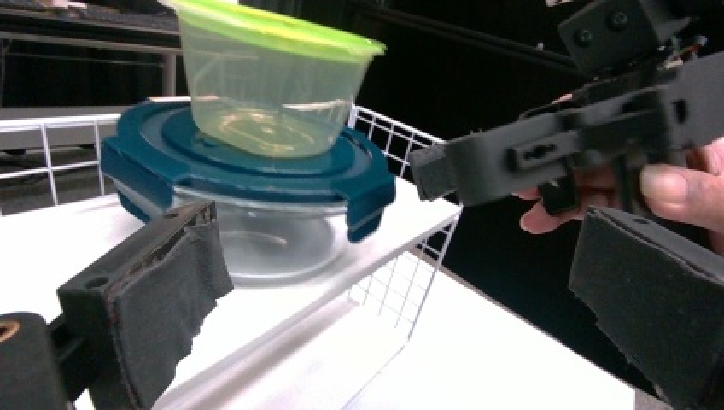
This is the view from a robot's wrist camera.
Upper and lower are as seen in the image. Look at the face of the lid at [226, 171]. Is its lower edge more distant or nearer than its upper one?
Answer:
nearer
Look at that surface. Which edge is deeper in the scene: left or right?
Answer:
right
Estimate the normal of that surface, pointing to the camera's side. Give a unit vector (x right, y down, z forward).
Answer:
(0.23, -0.86, -0.45)
